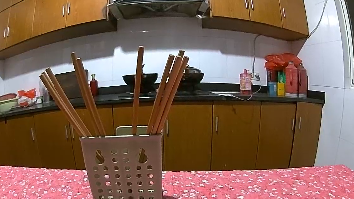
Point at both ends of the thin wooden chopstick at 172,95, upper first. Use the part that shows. 186,56 and 158,134
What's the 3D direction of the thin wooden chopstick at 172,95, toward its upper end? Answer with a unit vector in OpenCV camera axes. x=0.33, y=-0.86, z=-0.40
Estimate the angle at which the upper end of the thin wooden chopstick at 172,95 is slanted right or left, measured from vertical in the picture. 20 deg right
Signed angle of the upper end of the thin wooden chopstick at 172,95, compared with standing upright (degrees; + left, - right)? -20
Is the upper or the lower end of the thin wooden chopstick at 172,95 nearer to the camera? the upper end
